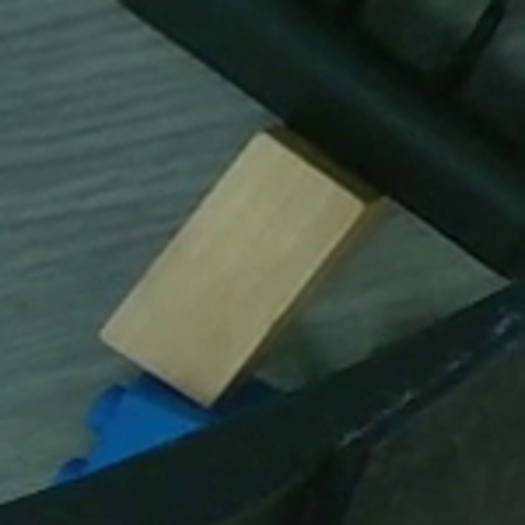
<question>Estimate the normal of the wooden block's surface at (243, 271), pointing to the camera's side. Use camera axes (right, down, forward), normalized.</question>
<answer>(-0.38, 0.14, -0.91)</answer>
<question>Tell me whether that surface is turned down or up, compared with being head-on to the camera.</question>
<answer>down</answer>
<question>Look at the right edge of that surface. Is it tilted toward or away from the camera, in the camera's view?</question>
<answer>toward</answer>
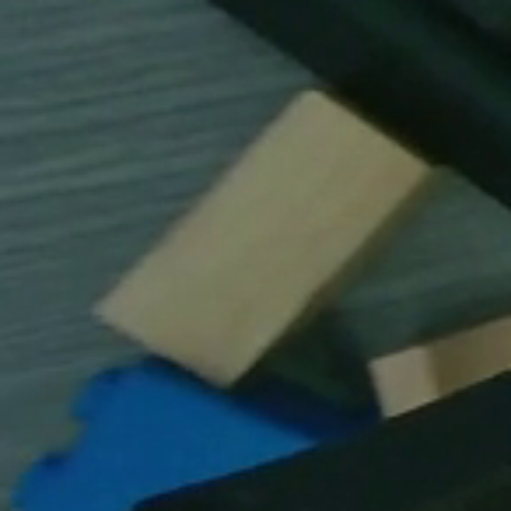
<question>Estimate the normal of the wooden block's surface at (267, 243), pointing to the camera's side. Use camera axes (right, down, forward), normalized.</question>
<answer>(-0.35, 0.03, -0.94)</answer>
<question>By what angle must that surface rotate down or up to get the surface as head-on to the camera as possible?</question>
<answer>turn it up by 2 degrees</answer>
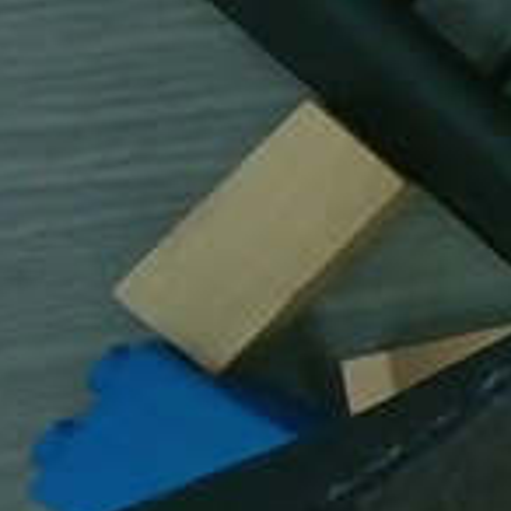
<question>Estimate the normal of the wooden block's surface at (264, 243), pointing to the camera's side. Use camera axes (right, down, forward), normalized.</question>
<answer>(-0.33, -0.03, -0.94)</answer>
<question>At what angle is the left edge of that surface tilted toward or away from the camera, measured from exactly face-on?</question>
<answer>away by 19 degrees</answer>
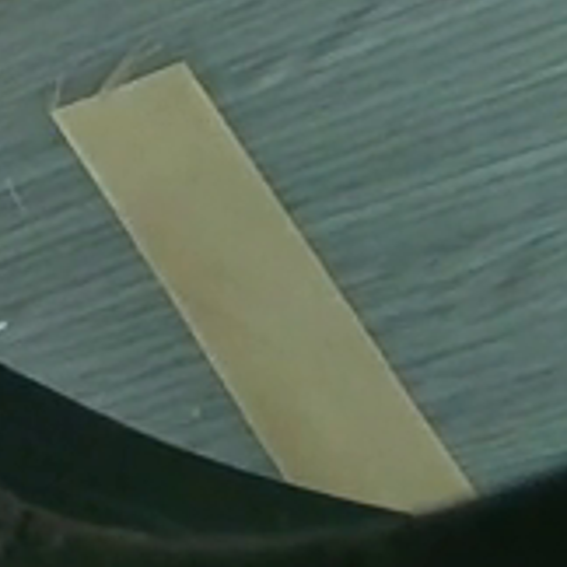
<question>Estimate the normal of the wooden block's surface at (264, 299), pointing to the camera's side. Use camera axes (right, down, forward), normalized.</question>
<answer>(0.01, 0.04, -1.00)</answer>
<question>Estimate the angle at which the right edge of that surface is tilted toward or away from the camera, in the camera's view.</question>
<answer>0 degrees</answer>
